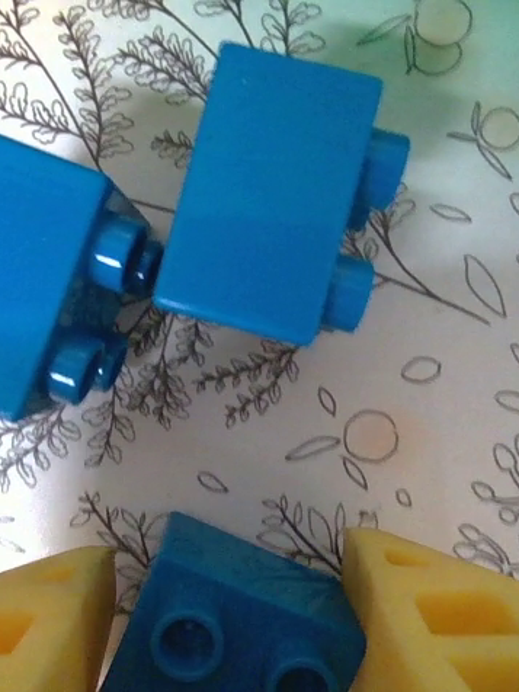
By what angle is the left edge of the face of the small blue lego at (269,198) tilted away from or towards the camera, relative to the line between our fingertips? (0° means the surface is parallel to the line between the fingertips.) Away by 2°
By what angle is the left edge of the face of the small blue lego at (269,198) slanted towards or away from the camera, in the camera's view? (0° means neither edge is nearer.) Towards by 3°
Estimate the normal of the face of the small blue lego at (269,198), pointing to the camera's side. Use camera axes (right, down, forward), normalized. [0.04, 0.03, -1.00]
